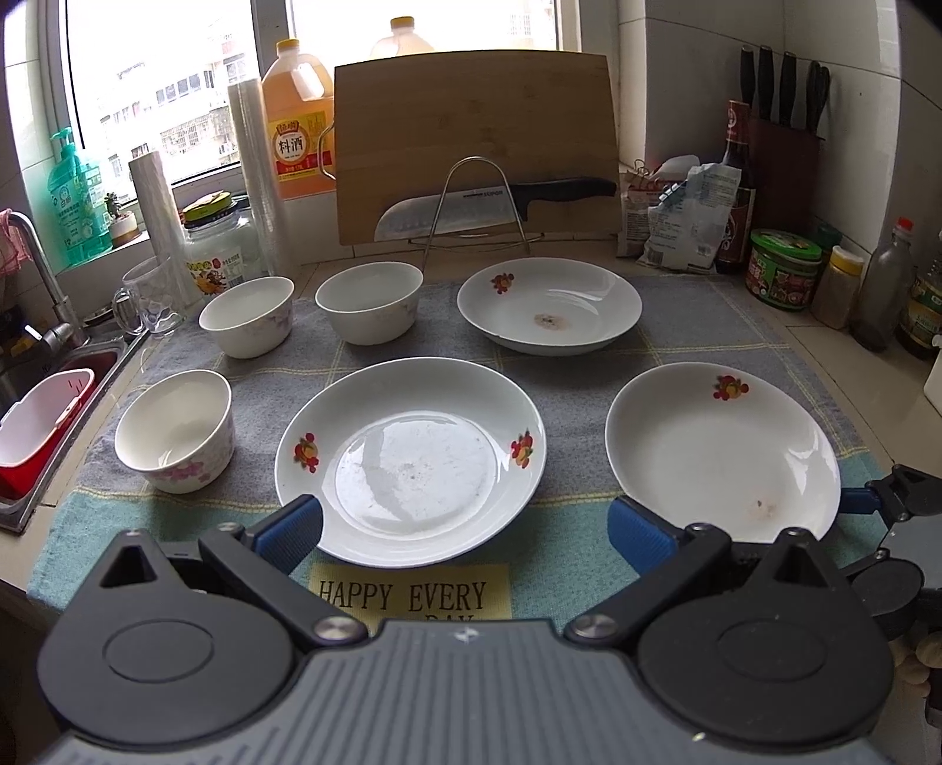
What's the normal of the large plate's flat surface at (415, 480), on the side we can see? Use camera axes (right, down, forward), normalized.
[-0.06, -0.77, -0.64]

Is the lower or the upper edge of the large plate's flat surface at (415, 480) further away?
The upper edge

